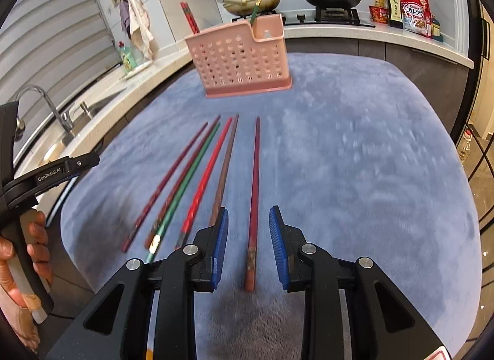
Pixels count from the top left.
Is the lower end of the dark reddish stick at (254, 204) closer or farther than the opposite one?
closer
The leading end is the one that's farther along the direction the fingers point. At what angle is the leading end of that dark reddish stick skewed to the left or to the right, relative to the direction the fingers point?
4° right
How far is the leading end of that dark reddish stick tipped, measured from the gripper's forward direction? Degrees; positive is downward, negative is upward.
-33
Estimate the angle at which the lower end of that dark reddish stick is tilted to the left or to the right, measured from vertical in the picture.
3° left
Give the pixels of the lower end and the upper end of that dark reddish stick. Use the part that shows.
(249, 291) and (258, 116)
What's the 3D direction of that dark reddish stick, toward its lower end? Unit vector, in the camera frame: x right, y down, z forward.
[-0.06, 0.79, -0.61]
